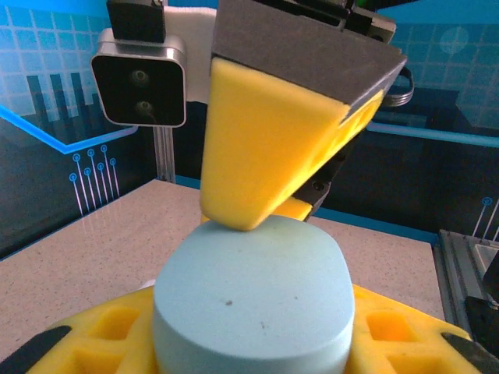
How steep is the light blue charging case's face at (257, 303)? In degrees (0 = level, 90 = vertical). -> 3°
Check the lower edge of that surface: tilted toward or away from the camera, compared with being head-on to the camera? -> Toward
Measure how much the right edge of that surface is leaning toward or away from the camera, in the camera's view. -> Away by 6°
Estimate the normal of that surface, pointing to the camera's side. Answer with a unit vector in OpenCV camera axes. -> [0.06, -0.92, -0.38]
